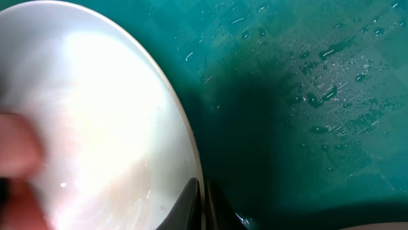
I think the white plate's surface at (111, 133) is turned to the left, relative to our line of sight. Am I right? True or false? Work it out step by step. Normal (right, down, forward): (-0.28, 0.06, -0.96)
Result: True.
